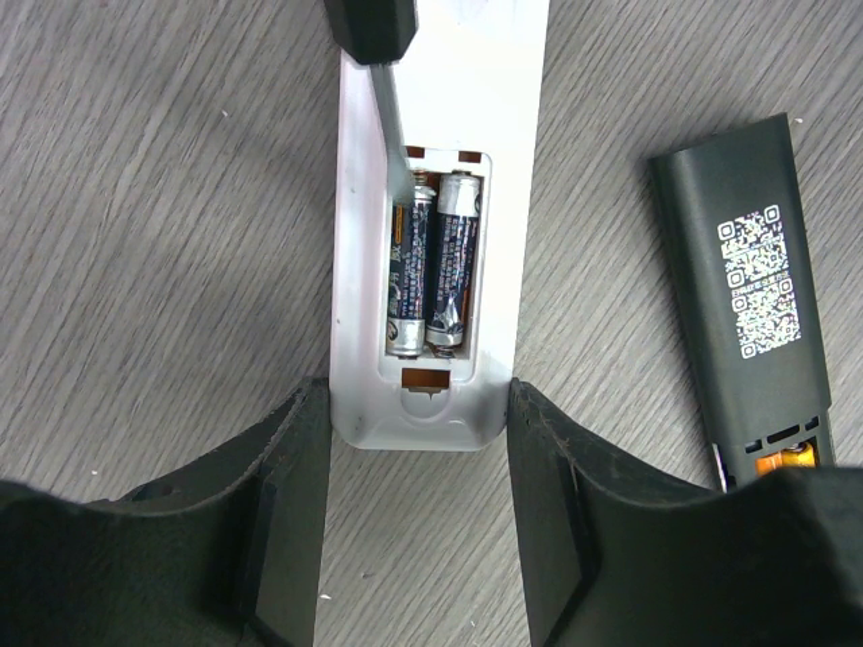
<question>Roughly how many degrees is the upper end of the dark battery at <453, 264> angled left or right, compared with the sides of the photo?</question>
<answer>6° right</answer>
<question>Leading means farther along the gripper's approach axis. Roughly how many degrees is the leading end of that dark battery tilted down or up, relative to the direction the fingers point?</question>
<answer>53° up</answer>
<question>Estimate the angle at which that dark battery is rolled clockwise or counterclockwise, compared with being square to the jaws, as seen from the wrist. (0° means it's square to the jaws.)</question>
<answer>7° clockwise</answer>
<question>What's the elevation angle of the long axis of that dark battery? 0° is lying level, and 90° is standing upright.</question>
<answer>2°</answer>
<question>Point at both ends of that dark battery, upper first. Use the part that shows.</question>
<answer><463, 174> and <444, 351></answer>
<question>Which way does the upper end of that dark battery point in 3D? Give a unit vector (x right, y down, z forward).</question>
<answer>x=0.10, y=-0.97, z=-0.22</answer>
